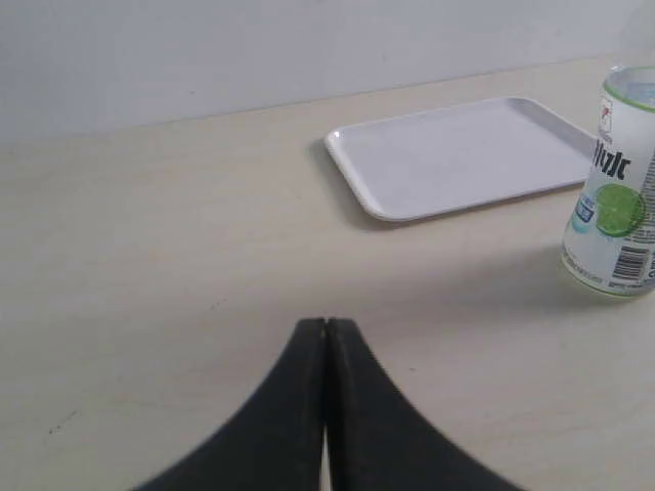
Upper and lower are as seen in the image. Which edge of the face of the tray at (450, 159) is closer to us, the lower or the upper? lower
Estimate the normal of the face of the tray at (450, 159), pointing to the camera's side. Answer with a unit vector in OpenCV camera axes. x=-0.06, y=-0.78, z=-0.62
